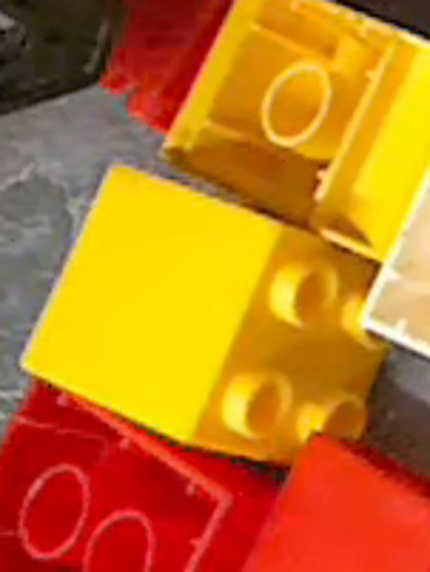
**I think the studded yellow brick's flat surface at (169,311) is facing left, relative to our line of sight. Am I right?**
Yes.

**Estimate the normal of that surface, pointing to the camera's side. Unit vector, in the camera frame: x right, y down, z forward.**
x=-0.68, y=-0.25, z=-0.68

